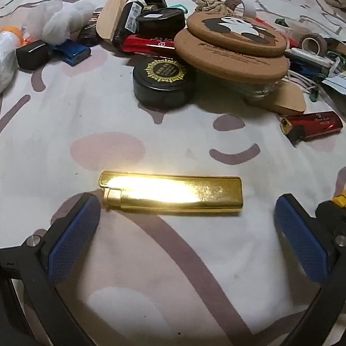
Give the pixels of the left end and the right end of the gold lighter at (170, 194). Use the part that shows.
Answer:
(97, 189) and (242, 195)
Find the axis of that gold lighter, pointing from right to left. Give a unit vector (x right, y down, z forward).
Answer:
(-1.00, -0.04, -0.03)
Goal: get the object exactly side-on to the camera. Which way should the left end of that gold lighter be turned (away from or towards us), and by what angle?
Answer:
Turn it away from us by 1°
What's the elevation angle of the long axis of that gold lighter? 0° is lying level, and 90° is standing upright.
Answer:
2°
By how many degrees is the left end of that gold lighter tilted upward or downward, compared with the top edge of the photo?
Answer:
Upward by 2°
